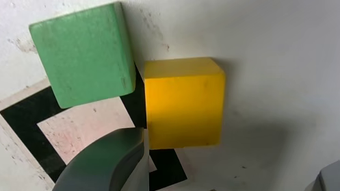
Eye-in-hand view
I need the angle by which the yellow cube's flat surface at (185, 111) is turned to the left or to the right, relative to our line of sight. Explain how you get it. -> Normal (right, down, forward): (0.10, 0.31, -0.95)
Result: 9 degrees right
